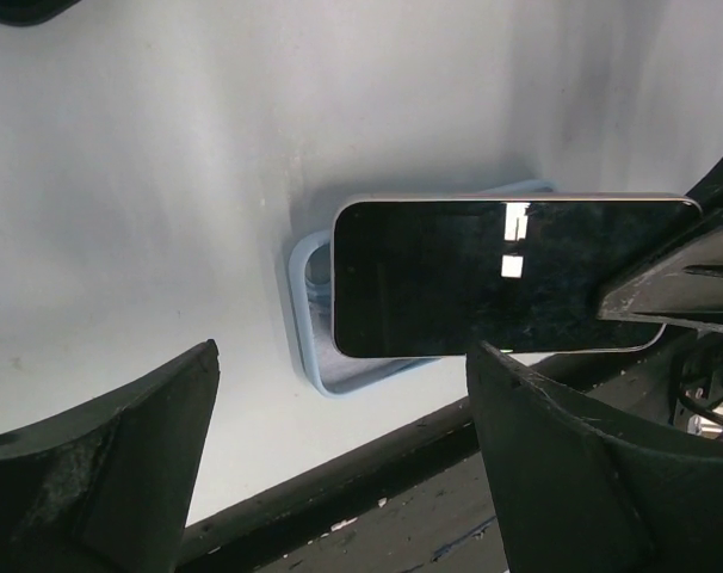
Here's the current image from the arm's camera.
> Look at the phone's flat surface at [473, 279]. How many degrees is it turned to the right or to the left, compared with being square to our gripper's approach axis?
Right by 4°.
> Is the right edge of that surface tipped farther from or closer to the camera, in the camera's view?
Farther.
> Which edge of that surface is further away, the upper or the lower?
Lower.
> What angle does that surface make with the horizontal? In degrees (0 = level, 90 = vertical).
25°.
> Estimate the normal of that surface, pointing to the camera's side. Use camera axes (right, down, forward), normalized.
(0.10, 0.38, -0.92)
